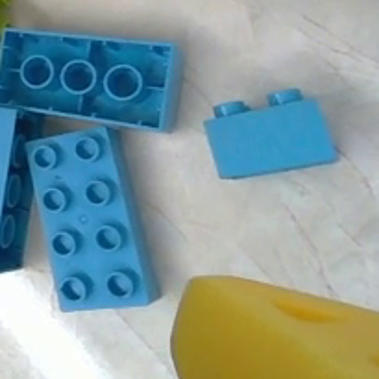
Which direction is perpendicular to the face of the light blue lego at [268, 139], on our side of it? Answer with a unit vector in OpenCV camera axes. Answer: (-0.15, 0.02, -0.99)
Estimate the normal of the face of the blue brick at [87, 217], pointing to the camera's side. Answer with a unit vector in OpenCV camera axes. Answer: (-0.15, 0.01, -0.99)
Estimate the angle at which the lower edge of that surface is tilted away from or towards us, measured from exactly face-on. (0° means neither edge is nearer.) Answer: Away from us by 3°
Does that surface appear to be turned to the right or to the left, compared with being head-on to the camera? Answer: To the left
